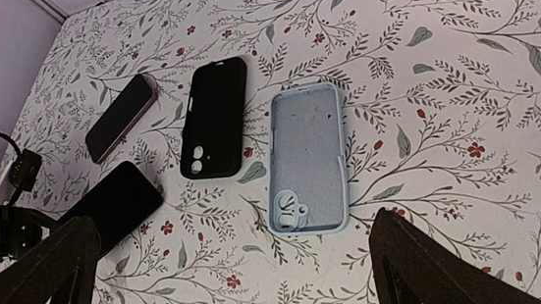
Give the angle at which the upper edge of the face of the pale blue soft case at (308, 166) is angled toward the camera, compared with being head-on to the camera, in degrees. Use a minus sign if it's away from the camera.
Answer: -16
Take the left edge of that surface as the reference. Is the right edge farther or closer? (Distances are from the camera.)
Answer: closer
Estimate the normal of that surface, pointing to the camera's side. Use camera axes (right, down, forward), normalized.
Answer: x=-0.40, y=-0.31, z=-0.86
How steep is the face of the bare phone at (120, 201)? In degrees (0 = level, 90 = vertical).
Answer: 33 deg
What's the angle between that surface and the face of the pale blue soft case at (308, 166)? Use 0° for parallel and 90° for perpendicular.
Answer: 32 deg
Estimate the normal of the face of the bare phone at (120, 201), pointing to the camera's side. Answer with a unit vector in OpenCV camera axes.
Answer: x=0.13, y=-0.17, z=-0.98
